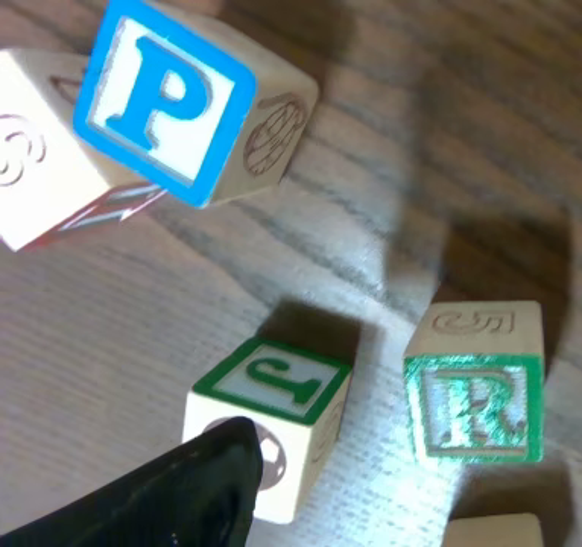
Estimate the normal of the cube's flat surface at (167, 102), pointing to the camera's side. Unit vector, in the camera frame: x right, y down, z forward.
x=-0.40, y=0.30, z=-0.86
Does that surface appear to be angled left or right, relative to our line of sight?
Left.
